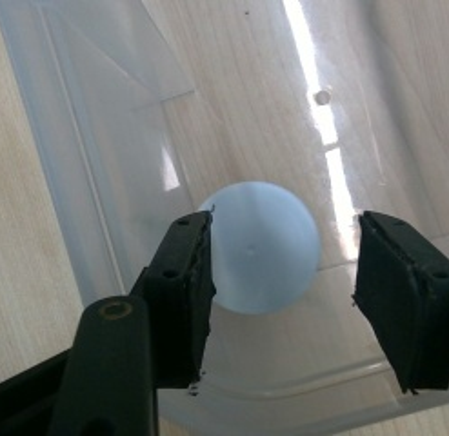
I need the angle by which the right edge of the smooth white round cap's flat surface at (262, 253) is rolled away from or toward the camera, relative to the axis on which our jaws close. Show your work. Normal (right, down, forward): x=-0.05, y=0.07, z=-1.00
Line between the fingertips: x=1.00, y=0.01, z=-0.06
Result: Away by 1°
